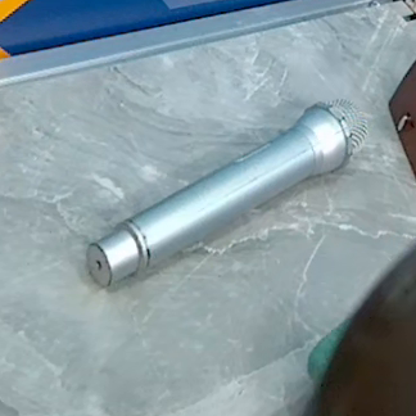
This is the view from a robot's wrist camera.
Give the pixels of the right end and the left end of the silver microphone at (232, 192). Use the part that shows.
(362, 115) and (89, 275)
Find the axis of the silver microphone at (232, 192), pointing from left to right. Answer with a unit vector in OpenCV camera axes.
(0.75, -0.39, 0.54)
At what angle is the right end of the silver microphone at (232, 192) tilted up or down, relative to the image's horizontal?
Up by 30°
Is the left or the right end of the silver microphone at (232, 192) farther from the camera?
The right end
